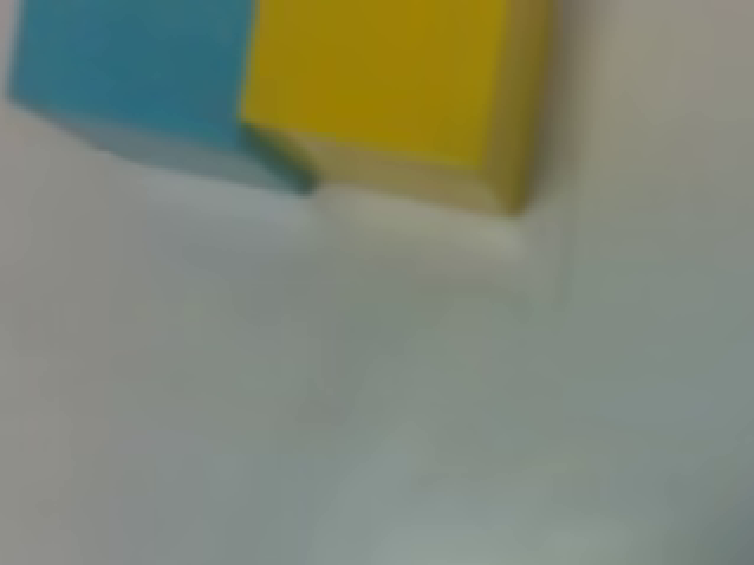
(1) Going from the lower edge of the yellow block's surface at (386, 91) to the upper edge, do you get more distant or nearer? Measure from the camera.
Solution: More distant.
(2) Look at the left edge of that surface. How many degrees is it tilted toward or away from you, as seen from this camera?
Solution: Away by 17°.
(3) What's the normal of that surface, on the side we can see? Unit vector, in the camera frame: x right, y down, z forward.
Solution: (-0.28, -0.24, -0.93)
